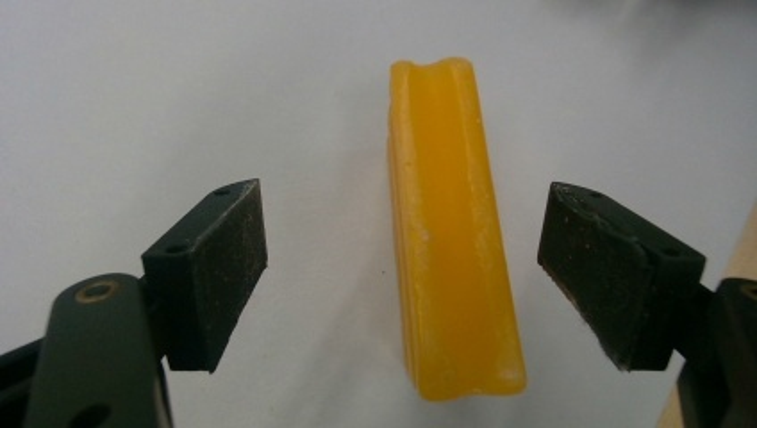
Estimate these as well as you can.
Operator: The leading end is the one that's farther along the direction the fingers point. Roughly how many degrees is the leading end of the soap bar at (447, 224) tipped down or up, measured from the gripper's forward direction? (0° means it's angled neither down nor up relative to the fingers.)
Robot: up by 55 degrees
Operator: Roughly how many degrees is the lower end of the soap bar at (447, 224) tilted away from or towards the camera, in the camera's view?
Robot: towards by 18 degrees
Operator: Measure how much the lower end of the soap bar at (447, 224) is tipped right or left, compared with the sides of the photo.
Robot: right by 8 degrees
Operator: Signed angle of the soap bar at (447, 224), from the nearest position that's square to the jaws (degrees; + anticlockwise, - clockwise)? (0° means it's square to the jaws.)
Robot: 5
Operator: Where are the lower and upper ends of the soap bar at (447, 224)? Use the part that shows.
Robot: (470, 398) and (424, 57)
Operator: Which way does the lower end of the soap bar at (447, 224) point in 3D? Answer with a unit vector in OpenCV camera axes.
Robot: [0.08, 0.95, -0.30]
